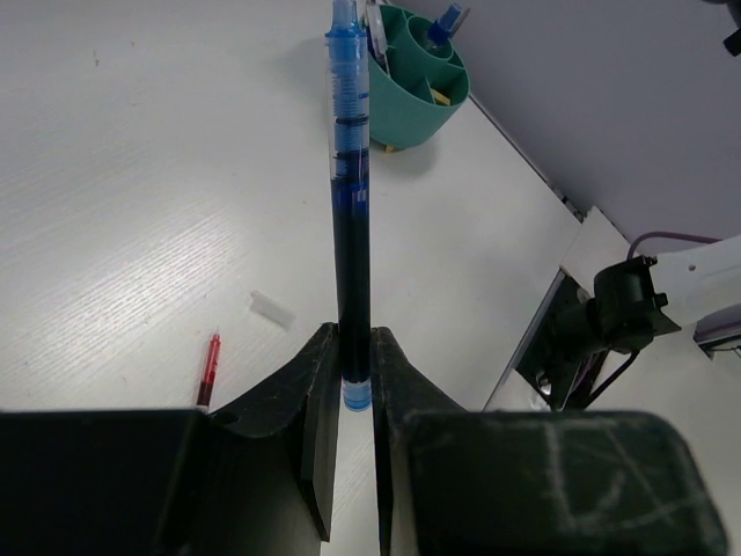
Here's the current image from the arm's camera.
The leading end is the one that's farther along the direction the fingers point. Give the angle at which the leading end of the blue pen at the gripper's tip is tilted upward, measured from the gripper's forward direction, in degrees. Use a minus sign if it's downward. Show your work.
Ends: upper (347, 0); lower (355, 410)
Axis, lower to upper (right, down, forward): x=0.00, y=-0.85, z=-0.53
Fingers: x=0.00, y=-0.77, z=0.64
Result: 72
